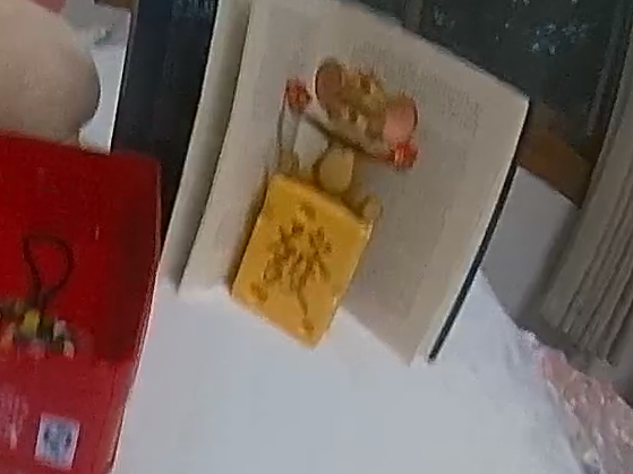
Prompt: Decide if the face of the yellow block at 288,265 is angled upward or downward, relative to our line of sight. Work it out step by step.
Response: Normal (right, down, forward): [-0.22, 0.16, -0.96]
Result: downward

